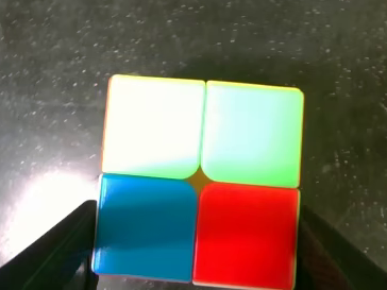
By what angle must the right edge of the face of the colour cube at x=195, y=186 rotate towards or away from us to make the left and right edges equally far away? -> turn it away from us by 1 degree
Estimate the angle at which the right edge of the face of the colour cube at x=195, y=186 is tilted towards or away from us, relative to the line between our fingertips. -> towards by 1 degree
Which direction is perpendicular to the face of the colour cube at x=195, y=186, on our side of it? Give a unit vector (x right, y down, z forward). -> (-0.03, 0.00, -1.00)
